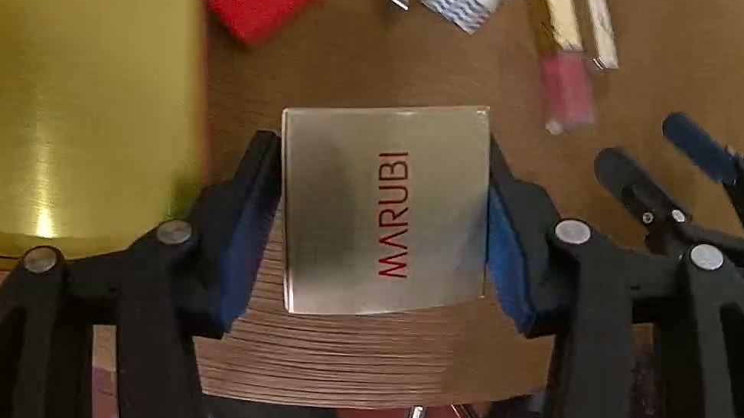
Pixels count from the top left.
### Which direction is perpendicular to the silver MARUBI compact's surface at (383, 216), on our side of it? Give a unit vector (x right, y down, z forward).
(0.04, 0.19, -0.98)

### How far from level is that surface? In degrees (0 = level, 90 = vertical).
17°

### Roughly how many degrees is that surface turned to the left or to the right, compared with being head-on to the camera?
4° right

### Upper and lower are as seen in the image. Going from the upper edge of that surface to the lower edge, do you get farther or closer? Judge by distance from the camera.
Farther

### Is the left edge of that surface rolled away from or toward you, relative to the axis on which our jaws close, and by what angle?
2° toward

